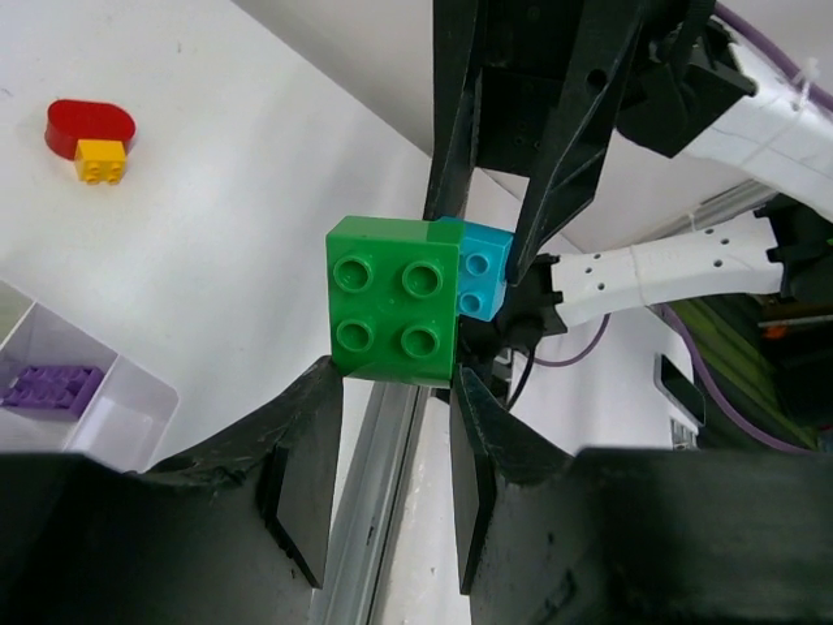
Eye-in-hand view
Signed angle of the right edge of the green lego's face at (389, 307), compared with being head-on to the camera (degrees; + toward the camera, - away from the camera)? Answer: 11
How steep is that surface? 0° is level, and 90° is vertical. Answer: 68°.
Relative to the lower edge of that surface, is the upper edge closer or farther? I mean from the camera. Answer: Closer.
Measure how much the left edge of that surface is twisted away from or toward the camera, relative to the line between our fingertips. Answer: Away from the camera by 6°.
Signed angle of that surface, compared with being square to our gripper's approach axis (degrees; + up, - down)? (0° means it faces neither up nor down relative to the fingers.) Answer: 22
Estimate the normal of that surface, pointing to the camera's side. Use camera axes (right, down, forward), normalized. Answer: (-0.12, 0.47, -0.87)
